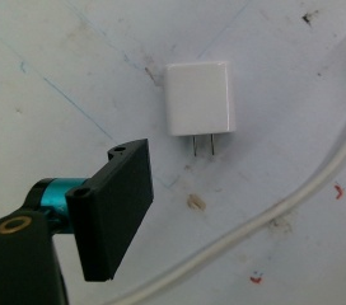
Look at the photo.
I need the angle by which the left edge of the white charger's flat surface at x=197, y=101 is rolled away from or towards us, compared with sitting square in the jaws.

Towards by 1 degree

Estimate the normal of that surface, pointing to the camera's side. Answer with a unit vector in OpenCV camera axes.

[-0.19, 0.04, -0.98]

